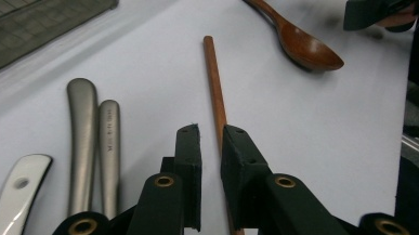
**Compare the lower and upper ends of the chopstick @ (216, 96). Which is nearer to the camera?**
the lower end

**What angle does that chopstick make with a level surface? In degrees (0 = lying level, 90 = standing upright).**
3 deg

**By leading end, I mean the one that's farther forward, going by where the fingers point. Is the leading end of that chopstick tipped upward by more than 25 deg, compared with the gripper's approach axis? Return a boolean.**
true

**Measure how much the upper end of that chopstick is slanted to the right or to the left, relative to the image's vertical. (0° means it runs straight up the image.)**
8 deg to the left

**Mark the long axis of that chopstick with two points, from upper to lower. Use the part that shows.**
(208, 35) and (224, 153)

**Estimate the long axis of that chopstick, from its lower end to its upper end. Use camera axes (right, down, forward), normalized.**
[-0.10, -0.86, 0.50]

